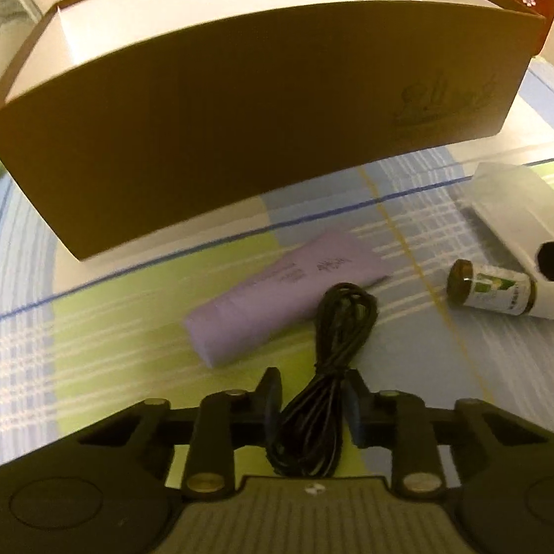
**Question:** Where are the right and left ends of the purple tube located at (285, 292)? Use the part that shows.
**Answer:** (377, 234) and (194, 350)

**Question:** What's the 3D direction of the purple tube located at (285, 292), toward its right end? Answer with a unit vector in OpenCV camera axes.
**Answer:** [0.77, -0.46, 0.43]

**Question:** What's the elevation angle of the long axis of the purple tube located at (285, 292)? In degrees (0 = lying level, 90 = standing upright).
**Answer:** 11 degrees

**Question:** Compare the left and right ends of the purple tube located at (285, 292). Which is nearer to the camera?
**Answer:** the left end

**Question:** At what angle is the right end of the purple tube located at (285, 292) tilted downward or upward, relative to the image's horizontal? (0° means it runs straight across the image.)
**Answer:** upward by 32 degrees

